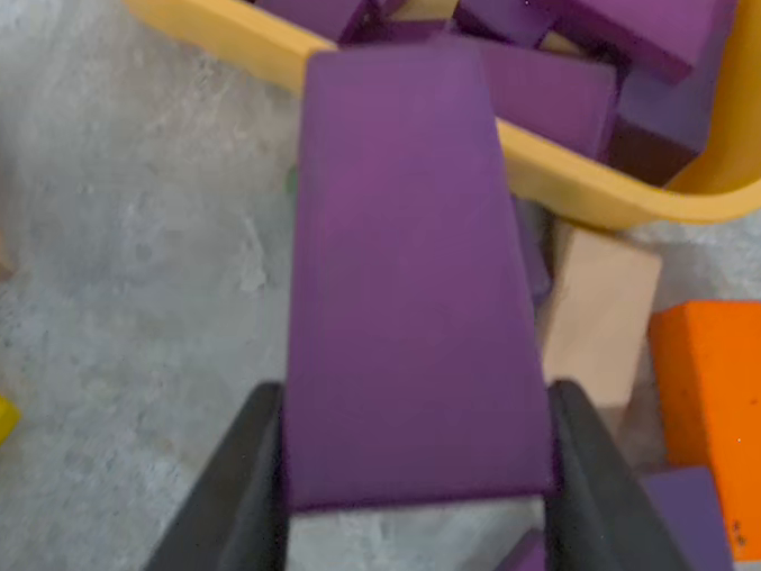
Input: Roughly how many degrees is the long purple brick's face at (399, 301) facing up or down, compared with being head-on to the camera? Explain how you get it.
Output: Normal (right, down, forward): x=-0.02, y=-0.33, z=-0.94
Result: up by 18°
